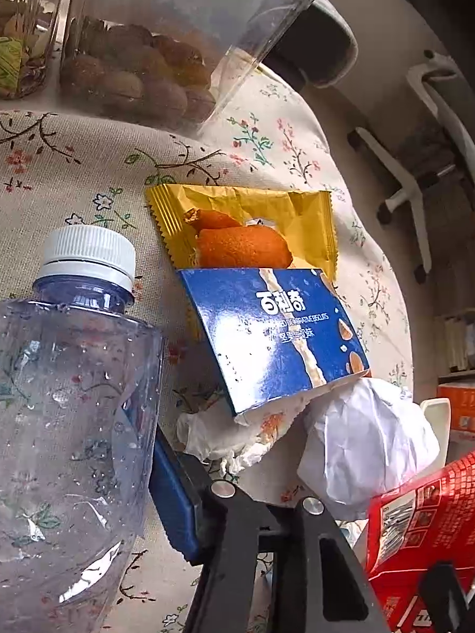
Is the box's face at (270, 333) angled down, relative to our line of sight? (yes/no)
No
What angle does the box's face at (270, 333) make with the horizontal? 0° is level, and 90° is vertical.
20°
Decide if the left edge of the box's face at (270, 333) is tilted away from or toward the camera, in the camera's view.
Toward
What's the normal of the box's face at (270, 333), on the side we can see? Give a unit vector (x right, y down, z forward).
x=0.50, y=-0.50, z=-0.71
